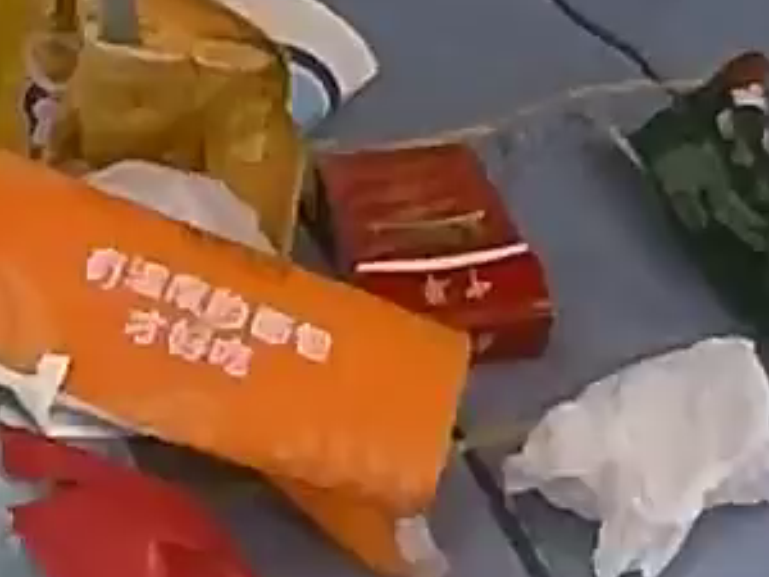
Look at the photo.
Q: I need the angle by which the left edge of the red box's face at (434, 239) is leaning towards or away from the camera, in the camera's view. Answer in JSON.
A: {"direction": "towards", "degrees": 4}
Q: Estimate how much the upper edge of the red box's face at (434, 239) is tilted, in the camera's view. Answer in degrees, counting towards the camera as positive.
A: -52
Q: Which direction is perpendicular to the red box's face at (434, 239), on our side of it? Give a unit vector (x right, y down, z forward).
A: [0.03, -0.77, -0.64]
